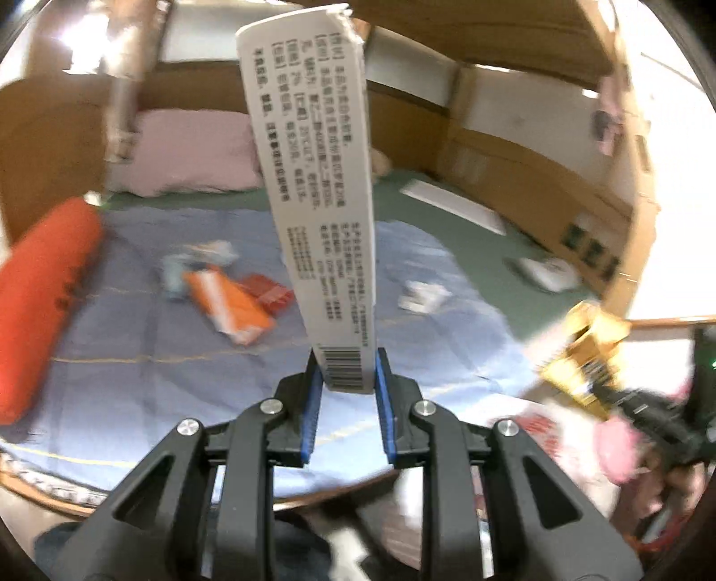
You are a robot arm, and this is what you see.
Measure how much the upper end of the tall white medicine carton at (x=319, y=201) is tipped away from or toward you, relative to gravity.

toward me by 3°

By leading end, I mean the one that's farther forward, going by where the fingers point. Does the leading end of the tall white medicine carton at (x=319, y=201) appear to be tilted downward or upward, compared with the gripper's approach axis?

downward

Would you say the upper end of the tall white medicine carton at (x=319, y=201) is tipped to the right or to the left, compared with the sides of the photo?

to the left

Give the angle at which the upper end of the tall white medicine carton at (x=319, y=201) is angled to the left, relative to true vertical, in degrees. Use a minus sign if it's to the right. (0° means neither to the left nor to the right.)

19

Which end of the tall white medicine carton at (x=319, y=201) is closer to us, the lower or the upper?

the upper end

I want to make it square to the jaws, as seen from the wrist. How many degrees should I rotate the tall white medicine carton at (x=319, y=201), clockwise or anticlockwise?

turn it clockwise by 8°

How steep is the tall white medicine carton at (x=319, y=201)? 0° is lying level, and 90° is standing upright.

71°

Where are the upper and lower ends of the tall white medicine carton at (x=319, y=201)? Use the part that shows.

(x=289, y=9) and (x=355, y=397)

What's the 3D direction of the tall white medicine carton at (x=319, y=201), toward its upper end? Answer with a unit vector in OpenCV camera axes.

[-0.09, -0.76, -0.64]

